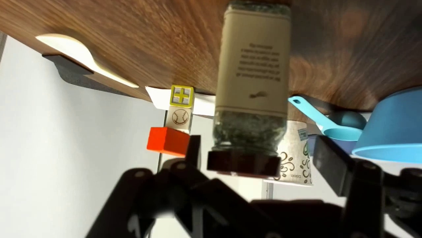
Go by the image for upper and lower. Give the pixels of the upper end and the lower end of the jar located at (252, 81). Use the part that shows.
(259, 1) and (246, 154)
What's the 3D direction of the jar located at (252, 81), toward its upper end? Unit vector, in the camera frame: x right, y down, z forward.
(0.11, -0.97, 0.21)
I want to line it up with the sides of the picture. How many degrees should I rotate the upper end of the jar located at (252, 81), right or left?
Turn it left by 5 deg.
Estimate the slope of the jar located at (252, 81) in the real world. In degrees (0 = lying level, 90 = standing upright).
89 deg.
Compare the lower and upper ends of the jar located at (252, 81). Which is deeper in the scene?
Upper.
